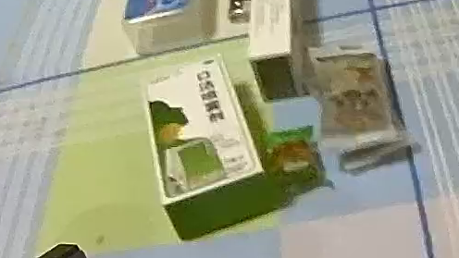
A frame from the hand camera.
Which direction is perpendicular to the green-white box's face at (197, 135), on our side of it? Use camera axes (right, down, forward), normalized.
[-0.27, -0.71, -0.66]

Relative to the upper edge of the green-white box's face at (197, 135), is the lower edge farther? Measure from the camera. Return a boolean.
False

